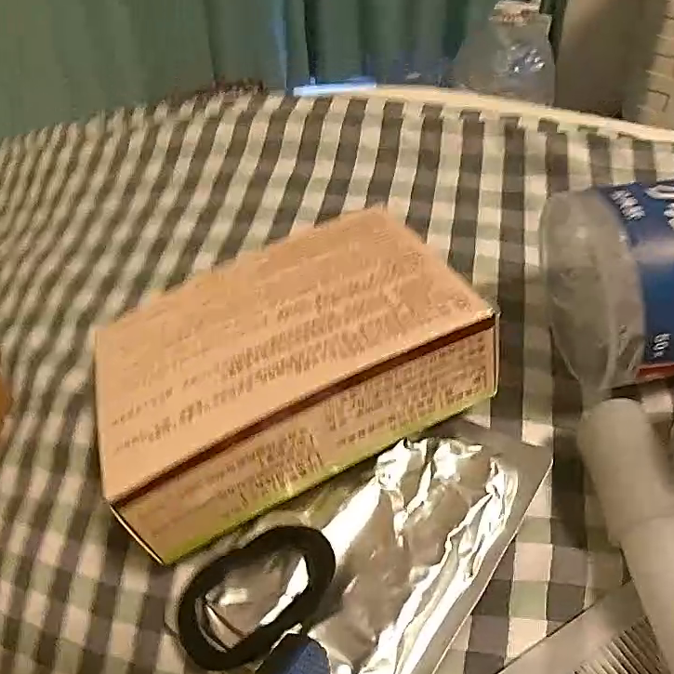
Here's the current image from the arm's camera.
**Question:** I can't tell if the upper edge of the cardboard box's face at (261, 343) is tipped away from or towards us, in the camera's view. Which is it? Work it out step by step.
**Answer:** Normal (right, down, forward): x=-0.21, y=-0.74, z=-0.64
Result: Away.

